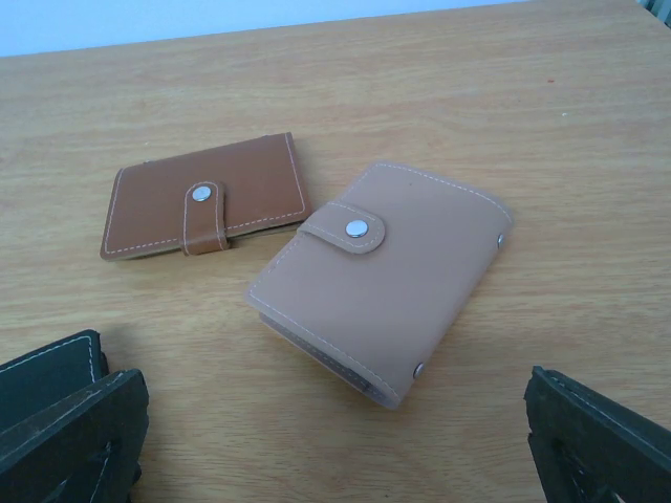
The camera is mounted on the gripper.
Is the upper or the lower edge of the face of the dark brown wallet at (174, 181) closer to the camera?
the lower edge
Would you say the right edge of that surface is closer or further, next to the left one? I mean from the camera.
closer
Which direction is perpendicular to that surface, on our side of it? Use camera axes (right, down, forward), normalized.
x=-0.11, y=-0.63, z=-0.77
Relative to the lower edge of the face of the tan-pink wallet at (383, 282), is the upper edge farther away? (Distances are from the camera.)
yes
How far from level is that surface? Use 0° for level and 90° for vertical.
1 degree
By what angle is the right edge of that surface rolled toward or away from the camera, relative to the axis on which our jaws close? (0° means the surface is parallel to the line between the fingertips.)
6 degrees toward the camera
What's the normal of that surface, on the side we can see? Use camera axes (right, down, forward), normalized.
x=-0.11, y=-0.63, z=-0.77
